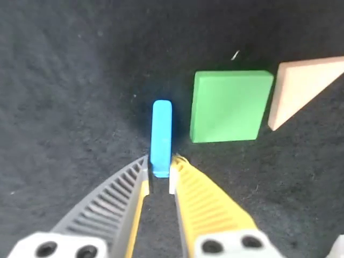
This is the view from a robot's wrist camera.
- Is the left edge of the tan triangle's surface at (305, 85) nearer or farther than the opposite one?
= Nearer
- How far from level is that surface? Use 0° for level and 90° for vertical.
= 2 deg
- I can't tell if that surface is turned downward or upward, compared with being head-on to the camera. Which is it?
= Downward
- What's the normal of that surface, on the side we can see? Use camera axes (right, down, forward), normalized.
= x=0.16, y=0.55, z=-0.82
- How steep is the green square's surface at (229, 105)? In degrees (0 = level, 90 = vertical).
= 3 deg
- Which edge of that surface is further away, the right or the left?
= The right edge
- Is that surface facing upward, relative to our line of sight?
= No
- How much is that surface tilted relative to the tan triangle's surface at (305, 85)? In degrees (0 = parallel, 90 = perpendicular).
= 1 deg
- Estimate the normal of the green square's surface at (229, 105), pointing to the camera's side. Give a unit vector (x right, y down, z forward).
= x=0.18, y=0.55, z=-0.82
